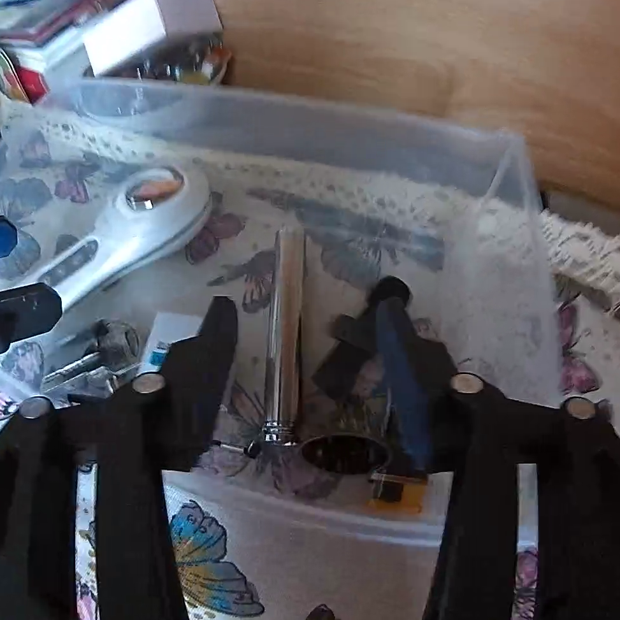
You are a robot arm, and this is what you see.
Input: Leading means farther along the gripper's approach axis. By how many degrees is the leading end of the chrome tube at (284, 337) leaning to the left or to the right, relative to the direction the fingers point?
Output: right by 1 deg
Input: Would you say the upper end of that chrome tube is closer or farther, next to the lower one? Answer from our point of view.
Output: farther
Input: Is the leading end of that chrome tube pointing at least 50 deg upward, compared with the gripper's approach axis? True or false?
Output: false
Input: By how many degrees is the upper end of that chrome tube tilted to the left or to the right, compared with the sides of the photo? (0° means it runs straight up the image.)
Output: right by 3 deg
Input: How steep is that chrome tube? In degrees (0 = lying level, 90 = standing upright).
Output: 4 deg
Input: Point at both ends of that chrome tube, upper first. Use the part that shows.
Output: (290, 228) and (279, 446)
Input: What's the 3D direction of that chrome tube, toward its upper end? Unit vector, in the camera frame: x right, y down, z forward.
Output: (0.01, -0.87, 0.50)
